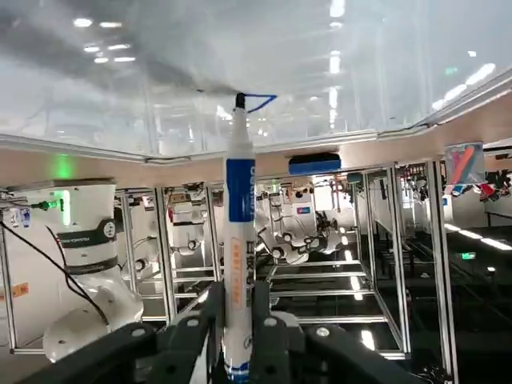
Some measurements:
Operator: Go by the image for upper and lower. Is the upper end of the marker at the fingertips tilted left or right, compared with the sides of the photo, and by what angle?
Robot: 0°
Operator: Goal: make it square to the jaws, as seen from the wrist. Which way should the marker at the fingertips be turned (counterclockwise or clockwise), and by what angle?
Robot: turn it counterclockwise by 1°
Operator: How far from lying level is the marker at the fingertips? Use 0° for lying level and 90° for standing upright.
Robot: 83°
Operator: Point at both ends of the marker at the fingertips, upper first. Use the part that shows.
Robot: (240, 93) and (239, 382)
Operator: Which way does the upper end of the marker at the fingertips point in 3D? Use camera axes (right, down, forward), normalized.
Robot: x=0.01, y=-1.00, z=-0.06
